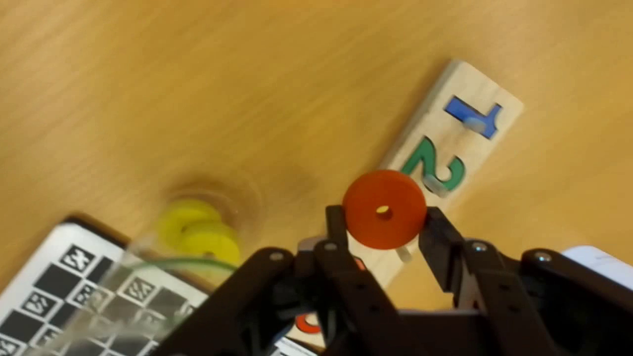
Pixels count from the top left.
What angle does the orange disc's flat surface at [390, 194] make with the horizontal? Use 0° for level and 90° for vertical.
13°
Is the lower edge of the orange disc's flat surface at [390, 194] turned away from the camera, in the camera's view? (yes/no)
Yes
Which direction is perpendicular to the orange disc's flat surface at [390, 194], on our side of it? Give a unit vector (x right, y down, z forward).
x=-0.02, y=0.29, z=-0.96
